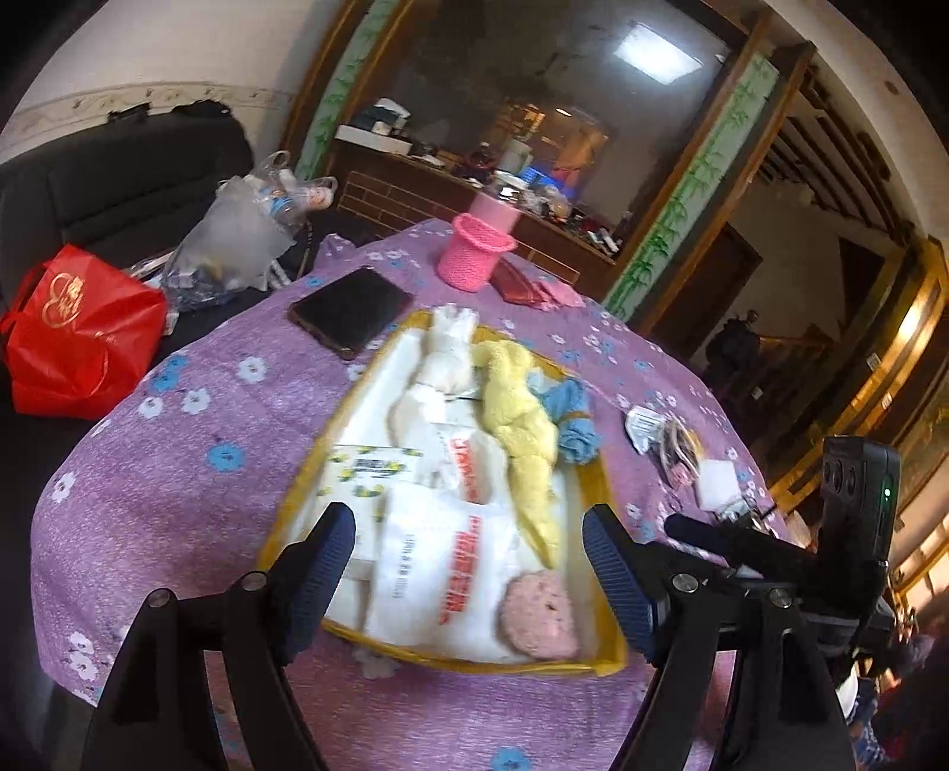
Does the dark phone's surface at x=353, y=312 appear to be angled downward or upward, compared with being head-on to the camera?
Up
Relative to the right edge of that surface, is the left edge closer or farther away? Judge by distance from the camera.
Closer
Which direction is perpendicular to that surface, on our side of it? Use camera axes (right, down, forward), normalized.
x=0.54, y=-0.65, z=-0.53
